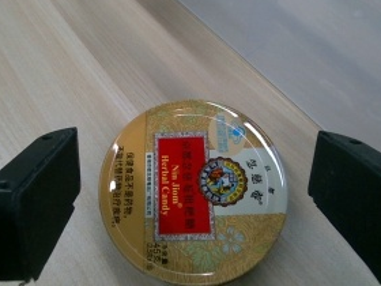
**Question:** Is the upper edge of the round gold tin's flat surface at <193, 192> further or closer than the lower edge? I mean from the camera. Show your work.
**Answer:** Normal (right, down, forward): [0.01, -0.36, -0.93]
Result: further

